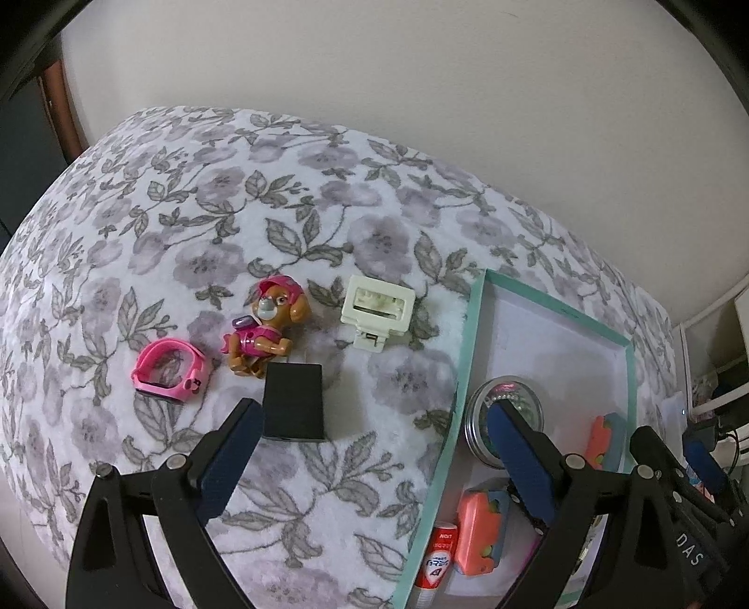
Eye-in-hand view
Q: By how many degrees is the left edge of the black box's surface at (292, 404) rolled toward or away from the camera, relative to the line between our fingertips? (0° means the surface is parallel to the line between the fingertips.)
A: 11° toward
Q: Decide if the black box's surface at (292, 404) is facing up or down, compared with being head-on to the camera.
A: up
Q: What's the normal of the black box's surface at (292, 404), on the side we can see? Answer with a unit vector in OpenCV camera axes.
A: (0.20, -0.55, -0.81)
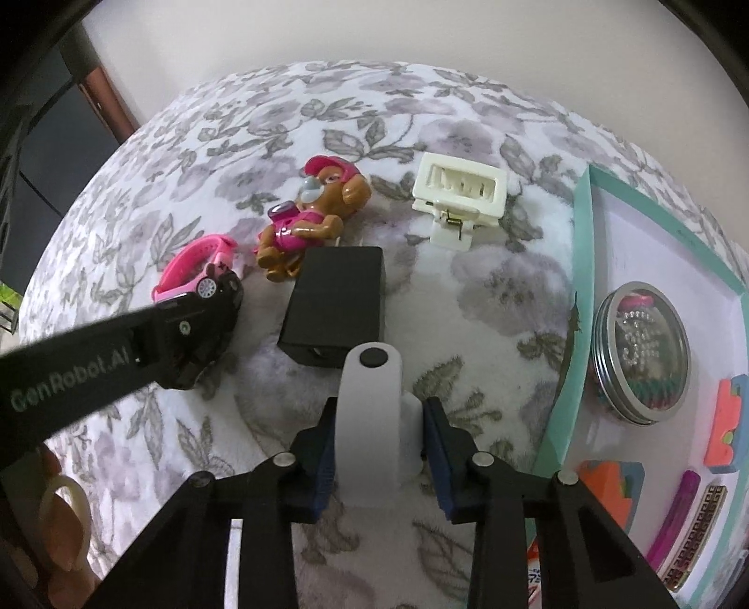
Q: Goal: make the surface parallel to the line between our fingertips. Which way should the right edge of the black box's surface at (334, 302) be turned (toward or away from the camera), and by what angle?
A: turn it 2° away from the camera
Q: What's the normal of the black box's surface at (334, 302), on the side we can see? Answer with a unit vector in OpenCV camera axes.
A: (-0.05, -0.50, -0.86)
